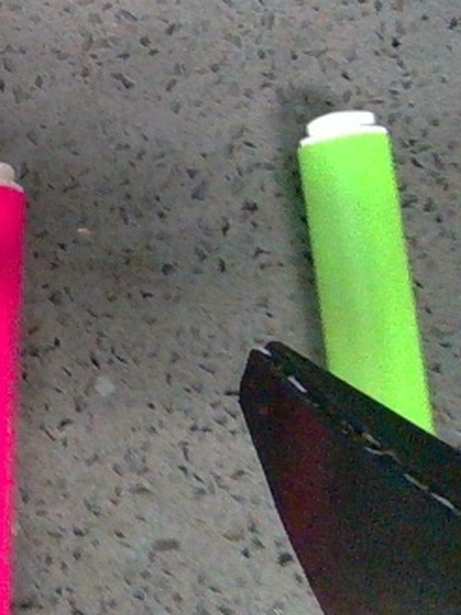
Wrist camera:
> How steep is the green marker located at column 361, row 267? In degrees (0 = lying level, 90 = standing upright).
1 degree
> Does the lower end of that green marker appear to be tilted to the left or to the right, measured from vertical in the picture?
right
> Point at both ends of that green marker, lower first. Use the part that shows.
column 392, row 431 and column 332, row 113
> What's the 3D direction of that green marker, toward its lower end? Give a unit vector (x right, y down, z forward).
x=0.11, y=0.99, z=0.01
